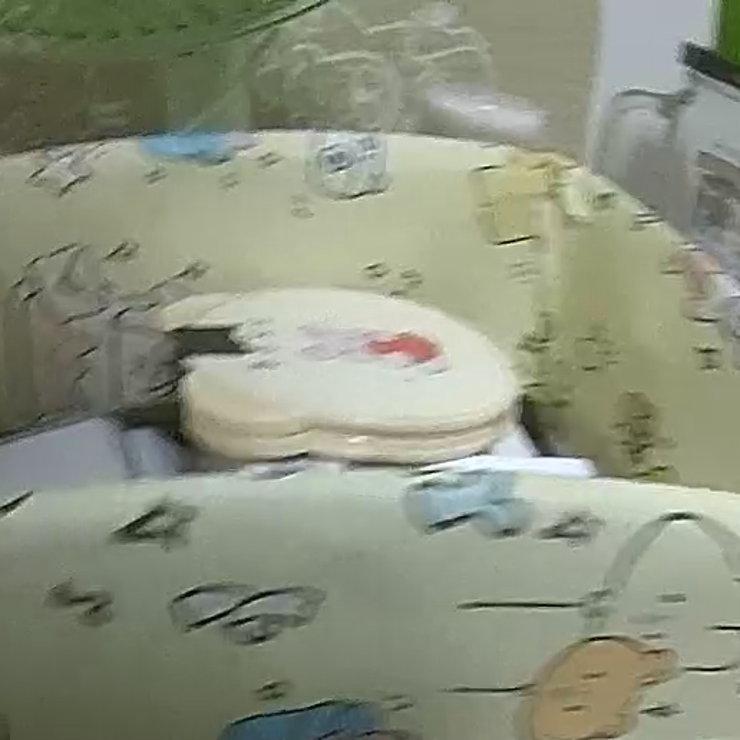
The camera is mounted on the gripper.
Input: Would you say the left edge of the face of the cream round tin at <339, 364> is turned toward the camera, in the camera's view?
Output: Yes
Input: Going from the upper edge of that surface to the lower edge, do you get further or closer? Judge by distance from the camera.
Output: Closer
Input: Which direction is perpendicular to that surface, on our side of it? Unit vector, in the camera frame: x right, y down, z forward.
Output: x=0.11, y=-0.88, z=-0.46
